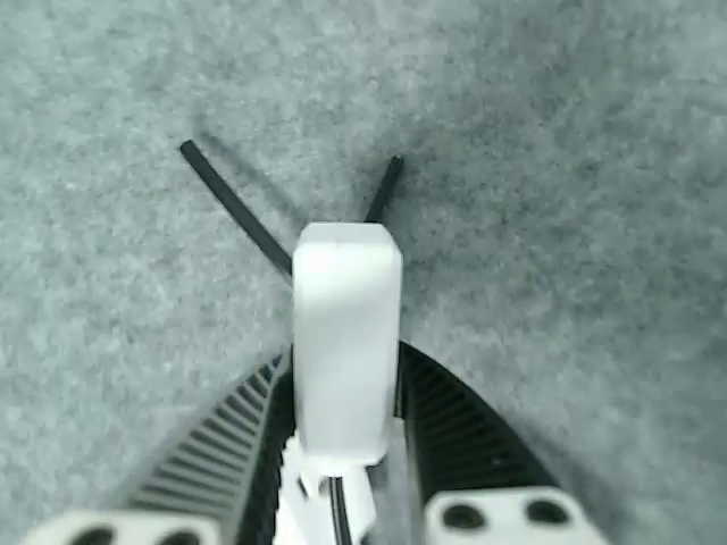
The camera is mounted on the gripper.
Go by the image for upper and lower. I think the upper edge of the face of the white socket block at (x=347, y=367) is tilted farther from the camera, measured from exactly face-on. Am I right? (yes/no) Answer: No
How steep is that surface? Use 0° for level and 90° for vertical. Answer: 12 deg
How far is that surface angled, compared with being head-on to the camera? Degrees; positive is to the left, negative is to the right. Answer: 3
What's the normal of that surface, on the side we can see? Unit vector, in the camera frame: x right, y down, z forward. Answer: (-0.02, 0.28, -0.96)
